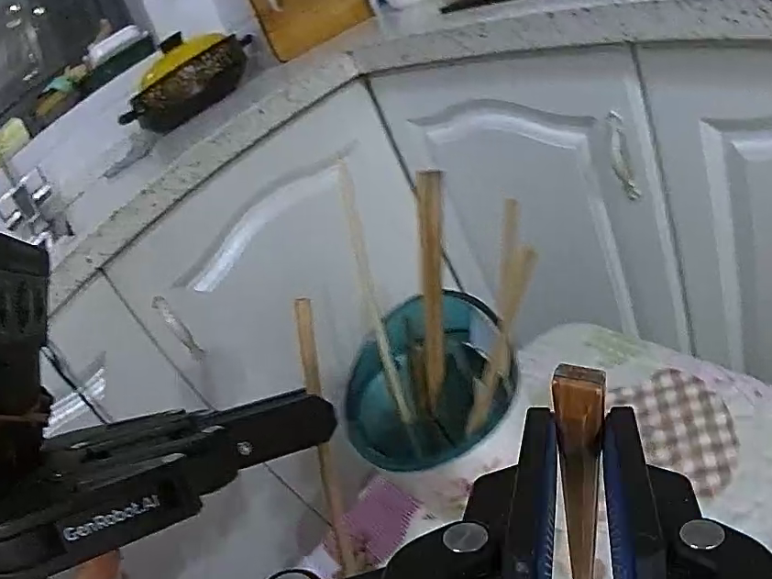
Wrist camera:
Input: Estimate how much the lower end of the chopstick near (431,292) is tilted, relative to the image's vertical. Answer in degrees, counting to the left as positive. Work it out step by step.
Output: Ends: lower (437,415); upper (430,170)
Result: -1
